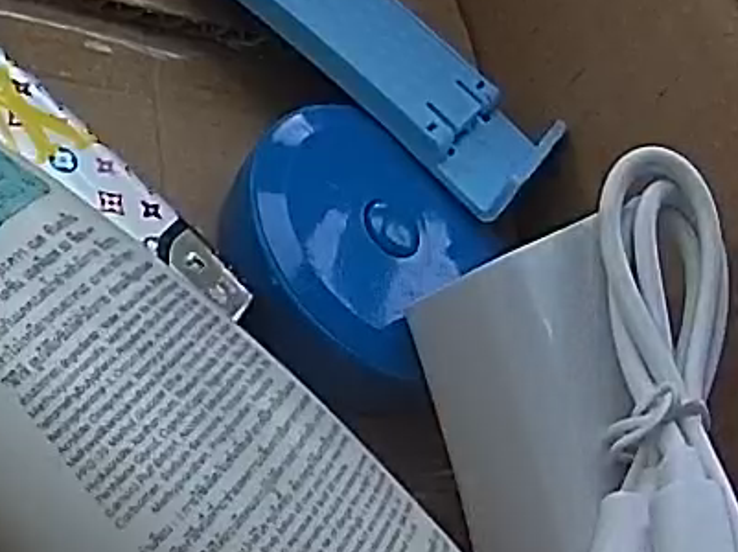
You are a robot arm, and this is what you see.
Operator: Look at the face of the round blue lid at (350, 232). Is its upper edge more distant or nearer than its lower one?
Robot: More distant
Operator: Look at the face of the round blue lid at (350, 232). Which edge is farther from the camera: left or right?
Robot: Right
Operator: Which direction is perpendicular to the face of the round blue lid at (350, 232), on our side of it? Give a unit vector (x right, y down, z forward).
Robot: (0.49, -0.52, -0.70)
